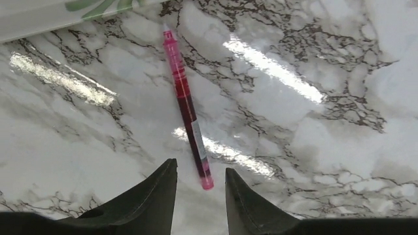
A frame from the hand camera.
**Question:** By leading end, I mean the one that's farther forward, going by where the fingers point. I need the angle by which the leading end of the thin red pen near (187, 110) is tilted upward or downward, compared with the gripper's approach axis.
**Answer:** up by 70 deg

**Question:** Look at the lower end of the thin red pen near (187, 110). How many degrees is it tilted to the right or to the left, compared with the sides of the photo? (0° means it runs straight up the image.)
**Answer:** right by 14 deg

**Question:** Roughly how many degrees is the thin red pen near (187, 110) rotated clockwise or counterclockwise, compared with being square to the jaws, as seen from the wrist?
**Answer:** CCW by 11 deg

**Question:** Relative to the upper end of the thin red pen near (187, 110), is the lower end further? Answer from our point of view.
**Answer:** yes

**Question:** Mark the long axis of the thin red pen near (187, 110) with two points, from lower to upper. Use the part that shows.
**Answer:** (207, 189) and (166, 24)

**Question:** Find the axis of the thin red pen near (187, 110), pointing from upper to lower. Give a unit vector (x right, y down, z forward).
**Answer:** (0.19, 0.90, 0.40)

